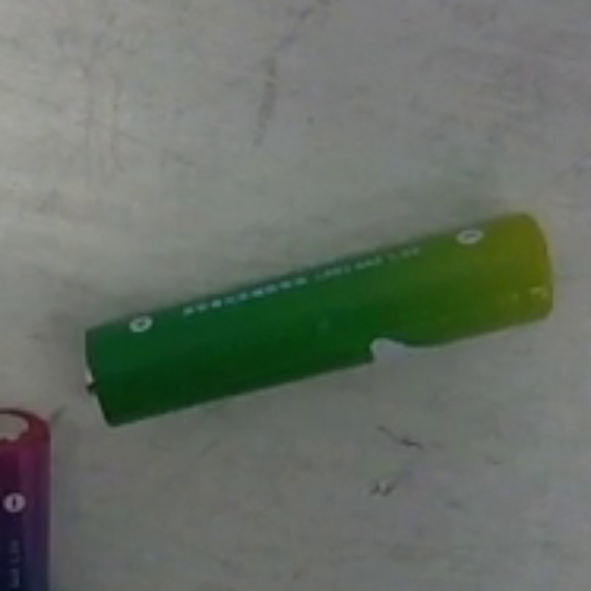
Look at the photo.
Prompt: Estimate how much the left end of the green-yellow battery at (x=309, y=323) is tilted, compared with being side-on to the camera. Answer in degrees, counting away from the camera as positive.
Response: -1

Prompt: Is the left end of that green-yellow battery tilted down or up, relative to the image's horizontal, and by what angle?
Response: 15 degrees down.

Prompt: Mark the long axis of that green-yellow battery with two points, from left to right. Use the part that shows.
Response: (x=91, y=382) and (x=549, y=258)

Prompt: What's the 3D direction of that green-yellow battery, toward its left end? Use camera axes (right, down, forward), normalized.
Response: x=-0.97, y=0.25, z=-0.01

